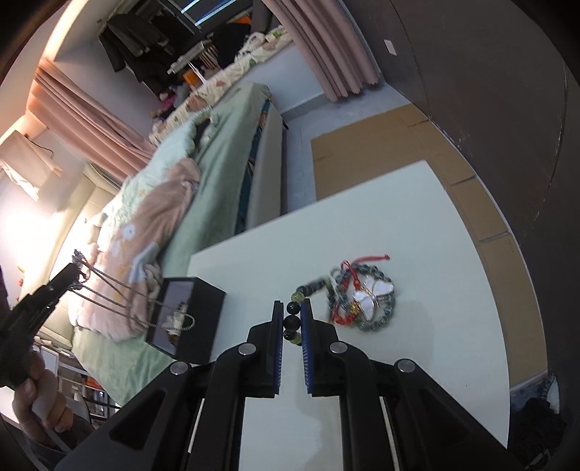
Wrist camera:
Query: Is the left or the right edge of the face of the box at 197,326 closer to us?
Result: Left.
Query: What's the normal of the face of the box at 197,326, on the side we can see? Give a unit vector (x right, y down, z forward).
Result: (0.84, -0.15, -0.52)
